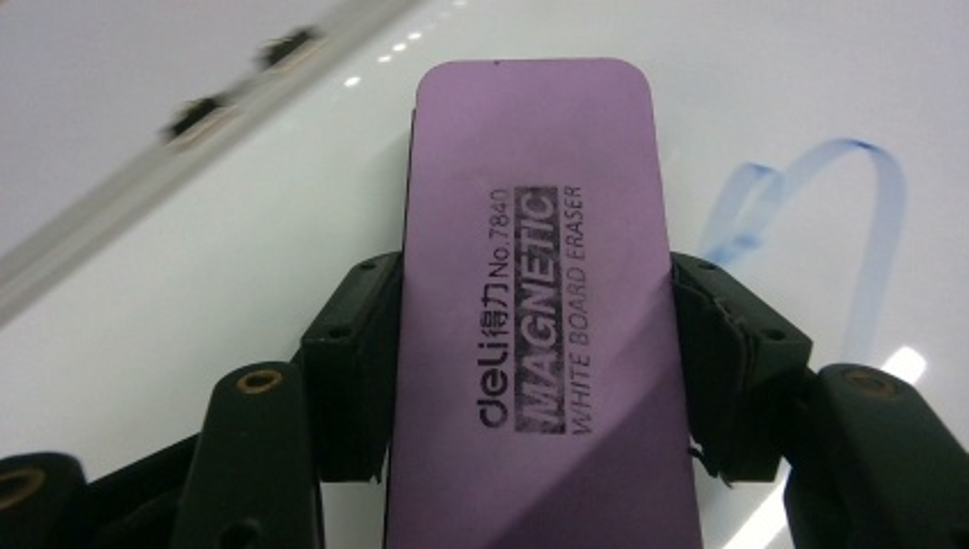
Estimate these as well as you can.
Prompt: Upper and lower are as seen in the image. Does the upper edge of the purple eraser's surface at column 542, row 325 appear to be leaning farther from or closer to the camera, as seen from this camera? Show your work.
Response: Normal (right, down, forward): (-0.04, -0.31, -0.95)
Result: Farther.

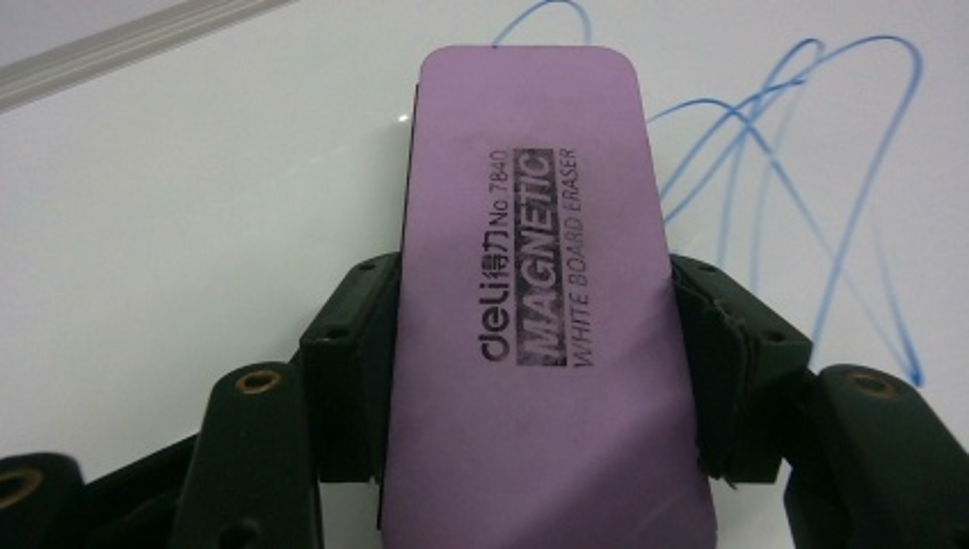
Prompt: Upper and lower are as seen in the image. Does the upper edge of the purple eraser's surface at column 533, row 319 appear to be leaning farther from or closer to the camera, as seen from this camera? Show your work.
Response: Normal (right, down, forward): (0.02, -0.40, -0.92)
Result: Farther.

